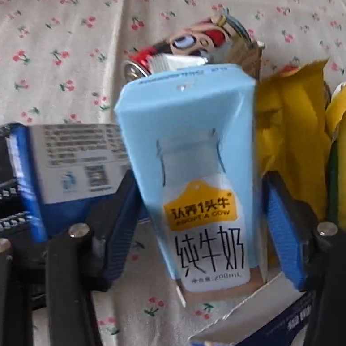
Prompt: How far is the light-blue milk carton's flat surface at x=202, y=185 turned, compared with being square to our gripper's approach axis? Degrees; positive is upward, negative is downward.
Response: -2

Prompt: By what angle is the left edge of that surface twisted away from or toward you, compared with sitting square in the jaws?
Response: Toward by 4°

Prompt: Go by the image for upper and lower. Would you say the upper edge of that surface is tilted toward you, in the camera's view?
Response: Yes

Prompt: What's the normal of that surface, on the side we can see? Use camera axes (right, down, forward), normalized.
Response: (-0.01, 0.51, -0.86)

